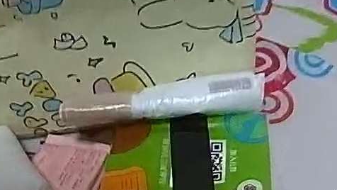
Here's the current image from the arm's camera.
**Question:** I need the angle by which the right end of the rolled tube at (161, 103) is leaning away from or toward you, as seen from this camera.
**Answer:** 2 degrees away from me.

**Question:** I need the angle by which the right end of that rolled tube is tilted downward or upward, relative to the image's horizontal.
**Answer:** 8 degrees upward.

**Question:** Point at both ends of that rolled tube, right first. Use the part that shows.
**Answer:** (266, 87) and (56, 117)

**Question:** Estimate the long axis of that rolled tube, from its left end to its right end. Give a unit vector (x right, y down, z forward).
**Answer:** (0.99, -0.14, 0.04)

